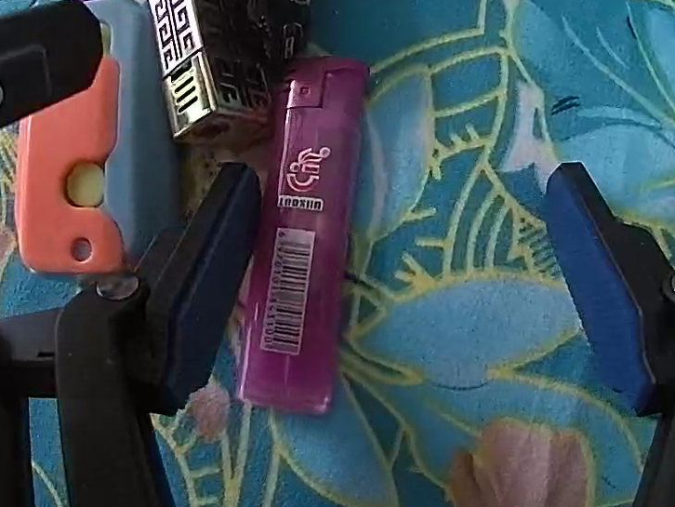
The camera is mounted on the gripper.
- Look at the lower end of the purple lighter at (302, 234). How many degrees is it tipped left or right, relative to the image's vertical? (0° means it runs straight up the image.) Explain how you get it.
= Ends: lower (282, 410); upper (327, 56)
Result: 7° left
